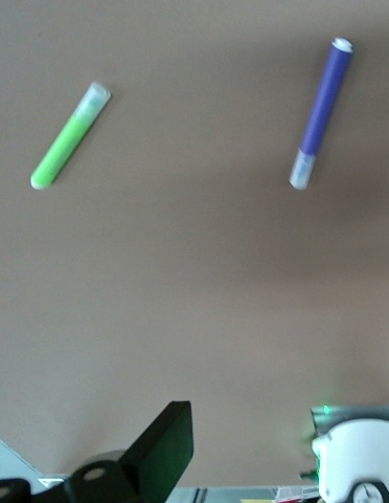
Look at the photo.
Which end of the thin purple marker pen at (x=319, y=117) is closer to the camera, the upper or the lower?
Upper
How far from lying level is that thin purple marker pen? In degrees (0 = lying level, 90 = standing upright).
0 degrees
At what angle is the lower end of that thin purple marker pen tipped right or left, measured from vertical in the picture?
Left by 18 degrees
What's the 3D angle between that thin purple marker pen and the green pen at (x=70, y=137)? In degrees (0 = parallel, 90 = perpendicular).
27 degrees
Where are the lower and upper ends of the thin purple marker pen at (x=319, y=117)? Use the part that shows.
(x=295, y=188) and (x=345, y=39)
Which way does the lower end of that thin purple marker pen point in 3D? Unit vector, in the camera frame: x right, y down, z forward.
[-0.13, 0.75, 0.64]
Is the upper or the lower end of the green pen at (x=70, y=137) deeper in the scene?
Lower
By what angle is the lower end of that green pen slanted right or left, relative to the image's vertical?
Left by 34 degrees
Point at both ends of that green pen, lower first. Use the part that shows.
(x=35, y=188) and (x=104, y=86)
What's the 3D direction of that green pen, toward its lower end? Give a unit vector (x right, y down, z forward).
[-0.55, 0.56, 0.62]
